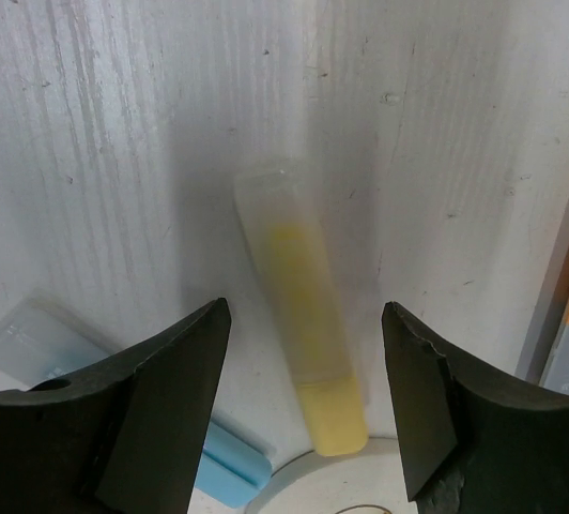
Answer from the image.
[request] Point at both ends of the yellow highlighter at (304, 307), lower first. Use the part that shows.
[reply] (349, 454) and (261, 169)
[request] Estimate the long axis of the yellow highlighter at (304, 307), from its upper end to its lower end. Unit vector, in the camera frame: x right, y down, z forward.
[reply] [0.28, 0.89, 0.35]
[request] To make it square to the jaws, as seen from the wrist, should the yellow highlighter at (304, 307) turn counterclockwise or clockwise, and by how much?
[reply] turn it clockwise by 16°
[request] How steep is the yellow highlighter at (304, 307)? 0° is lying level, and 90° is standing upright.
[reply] 5°
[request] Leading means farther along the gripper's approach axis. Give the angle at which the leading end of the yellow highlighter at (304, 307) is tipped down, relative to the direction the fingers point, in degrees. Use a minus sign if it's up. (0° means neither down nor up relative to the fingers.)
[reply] -63
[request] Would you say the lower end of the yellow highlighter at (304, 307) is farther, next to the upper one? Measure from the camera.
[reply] yes
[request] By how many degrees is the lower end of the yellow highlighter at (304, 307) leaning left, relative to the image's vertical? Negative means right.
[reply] -17
